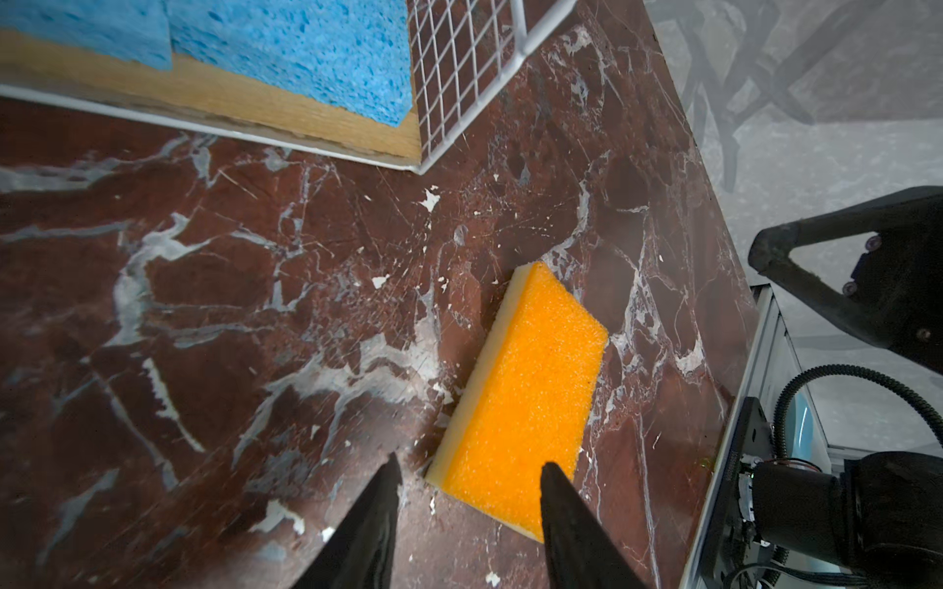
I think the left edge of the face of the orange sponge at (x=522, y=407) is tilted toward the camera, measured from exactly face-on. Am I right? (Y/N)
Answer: Y
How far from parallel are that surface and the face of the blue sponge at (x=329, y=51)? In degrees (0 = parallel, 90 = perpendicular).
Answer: 1°
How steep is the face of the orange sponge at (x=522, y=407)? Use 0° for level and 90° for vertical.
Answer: 1°
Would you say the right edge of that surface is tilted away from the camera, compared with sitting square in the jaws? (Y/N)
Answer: Y
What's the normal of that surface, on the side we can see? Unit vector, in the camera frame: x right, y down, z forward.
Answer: x=0.56, y=-0.16, z=-0.81
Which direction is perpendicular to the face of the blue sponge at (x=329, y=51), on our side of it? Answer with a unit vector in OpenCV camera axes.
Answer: x=0.57, y=-0.15, z=-0.81
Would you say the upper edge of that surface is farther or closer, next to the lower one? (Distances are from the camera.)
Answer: Farther
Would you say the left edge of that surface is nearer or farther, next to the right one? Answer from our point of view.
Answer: Nearer
